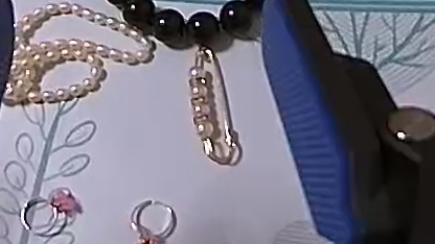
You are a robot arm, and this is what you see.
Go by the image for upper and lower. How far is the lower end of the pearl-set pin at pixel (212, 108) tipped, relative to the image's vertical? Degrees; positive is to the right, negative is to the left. 12
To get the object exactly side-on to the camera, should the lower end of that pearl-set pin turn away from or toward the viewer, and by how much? turn it 21 deg away from the viewer
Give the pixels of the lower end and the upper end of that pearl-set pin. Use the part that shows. (224, 167) and (199, 48)
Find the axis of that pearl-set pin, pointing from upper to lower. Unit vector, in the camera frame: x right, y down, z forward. (0.20, 0.92, -0.33)
